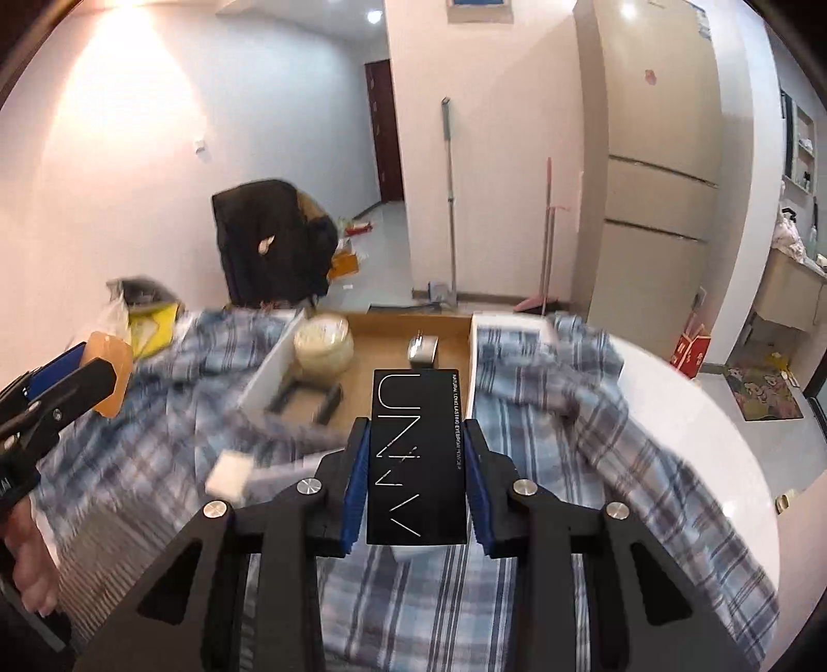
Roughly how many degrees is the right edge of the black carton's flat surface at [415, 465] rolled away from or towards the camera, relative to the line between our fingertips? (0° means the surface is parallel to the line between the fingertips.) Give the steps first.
Normal (right, down, forward): x=0.00, y=-0.54, z=-0.84
Line between the fingertips: x=1.00, y=0.00, z=0.01
Result: towards by 1°
